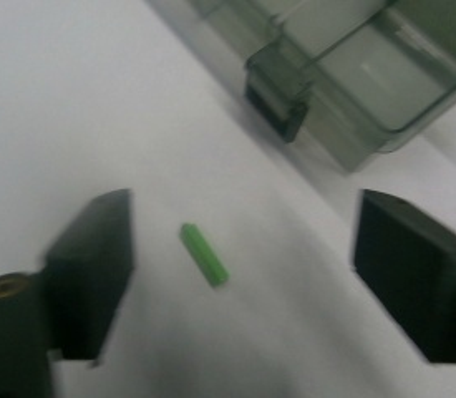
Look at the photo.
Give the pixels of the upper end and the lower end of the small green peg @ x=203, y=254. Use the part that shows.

x=183, y=224 and x=222, y=284

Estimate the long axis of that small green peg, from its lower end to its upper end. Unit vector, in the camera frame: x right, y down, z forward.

[-0.55, -0.77, 0.33]

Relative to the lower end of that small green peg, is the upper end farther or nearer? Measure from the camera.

Farther

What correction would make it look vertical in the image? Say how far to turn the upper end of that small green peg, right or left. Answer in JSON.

{"turn": "right", "degrees": 33}

